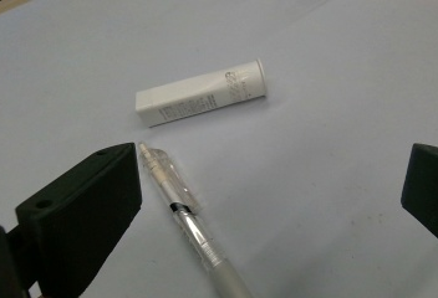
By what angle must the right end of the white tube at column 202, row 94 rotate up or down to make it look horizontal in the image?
Turn it down by 16°
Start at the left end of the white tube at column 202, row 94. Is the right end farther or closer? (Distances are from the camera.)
Closer
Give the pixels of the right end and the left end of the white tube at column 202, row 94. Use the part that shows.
column 264, row 77 and column 137, row 113
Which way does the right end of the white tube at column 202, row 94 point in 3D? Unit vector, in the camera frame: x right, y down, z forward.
(0.95, -0.26, -0.17)
